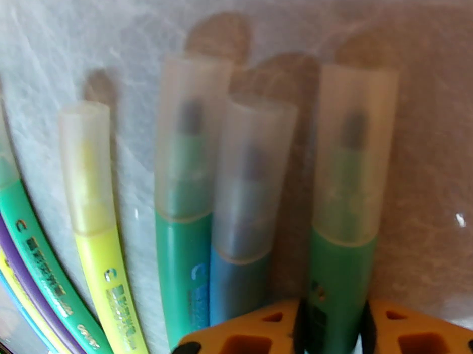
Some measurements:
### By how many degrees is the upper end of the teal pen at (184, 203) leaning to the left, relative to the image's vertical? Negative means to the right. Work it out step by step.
Ends: upper (198, 55); lower (191, 349)
Result: -1

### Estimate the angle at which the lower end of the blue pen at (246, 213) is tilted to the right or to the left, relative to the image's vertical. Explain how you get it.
Ends: lower (233, 328); upper (265, 97)
Result: 8 degrees left

